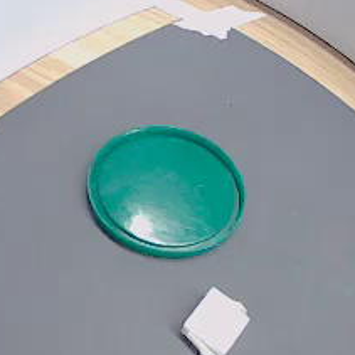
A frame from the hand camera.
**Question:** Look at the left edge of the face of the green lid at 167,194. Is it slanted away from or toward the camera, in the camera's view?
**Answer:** Toward

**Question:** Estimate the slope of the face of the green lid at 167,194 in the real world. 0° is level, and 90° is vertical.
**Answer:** 1 degree

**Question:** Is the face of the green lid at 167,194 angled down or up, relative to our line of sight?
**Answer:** Up

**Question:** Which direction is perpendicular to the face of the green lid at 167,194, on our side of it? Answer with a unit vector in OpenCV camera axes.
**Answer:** [0.15, -0.60, -0.79]

